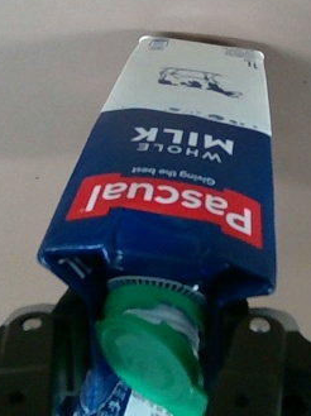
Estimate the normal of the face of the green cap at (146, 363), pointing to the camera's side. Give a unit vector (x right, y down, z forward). (-0.41, 0.52, -0.75)
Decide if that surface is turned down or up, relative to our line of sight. down
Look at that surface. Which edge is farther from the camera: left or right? the left edge
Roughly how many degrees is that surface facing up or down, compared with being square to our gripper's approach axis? 18 deg down
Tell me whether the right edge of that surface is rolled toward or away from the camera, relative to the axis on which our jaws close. toward the camera
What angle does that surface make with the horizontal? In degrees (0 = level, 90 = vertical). 17 deg
